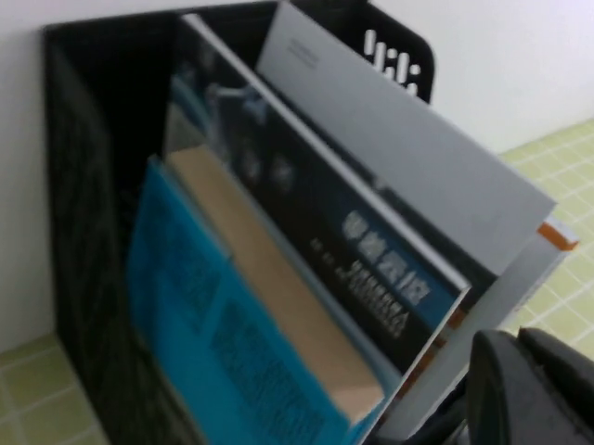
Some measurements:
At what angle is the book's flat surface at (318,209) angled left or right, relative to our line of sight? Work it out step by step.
Normal (right, down, forward): (-0.77, 0.11, -0.64)
Result: 48 degrees left
